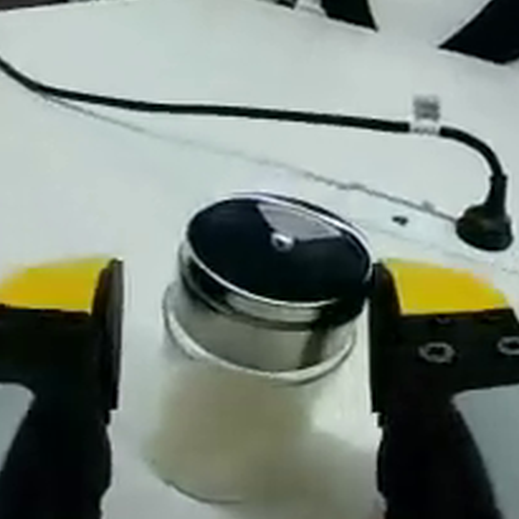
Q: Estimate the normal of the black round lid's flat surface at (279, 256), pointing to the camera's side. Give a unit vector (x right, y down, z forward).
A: x=0.16, y=-0.74, z=-0.66
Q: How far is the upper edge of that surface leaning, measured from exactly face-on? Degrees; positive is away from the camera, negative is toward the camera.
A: 49
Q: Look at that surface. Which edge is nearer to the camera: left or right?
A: Left
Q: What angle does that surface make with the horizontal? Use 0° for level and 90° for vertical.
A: 5 degrees
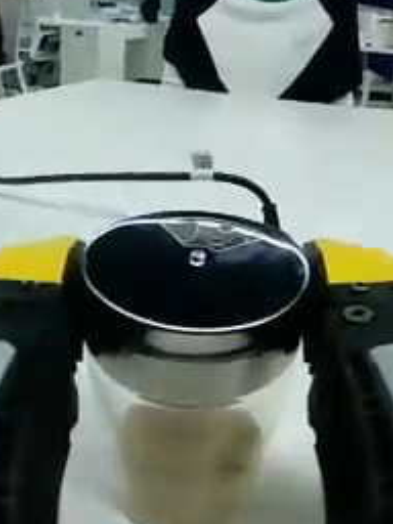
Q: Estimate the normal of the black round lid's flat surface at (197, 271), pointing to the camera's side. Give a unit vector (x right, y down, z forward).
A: x=0.05, y=-0.78, z=-0.63
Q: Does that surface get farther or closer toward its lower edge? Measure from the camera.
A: Closer
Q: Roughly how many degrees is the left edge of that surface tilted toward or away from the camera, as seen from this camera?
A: Toward by 5 degrees
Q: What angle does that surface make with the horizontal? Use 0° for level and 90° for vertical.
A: 5 degrees
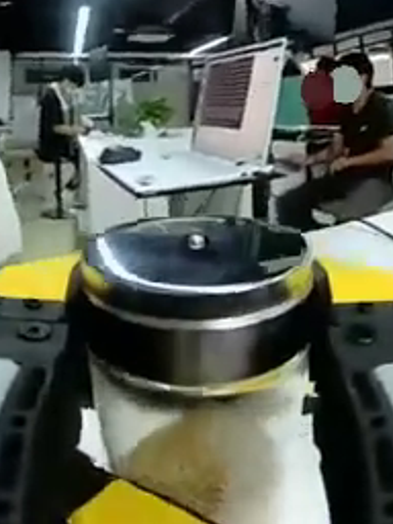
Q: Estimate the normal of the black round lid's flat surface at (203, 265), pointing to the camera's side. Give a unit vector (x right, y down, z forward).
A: x=-0.02, y=-0.89, z=-0.46
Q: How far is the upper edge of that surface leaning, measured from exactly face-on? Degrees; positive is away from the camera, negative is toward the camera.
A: 62
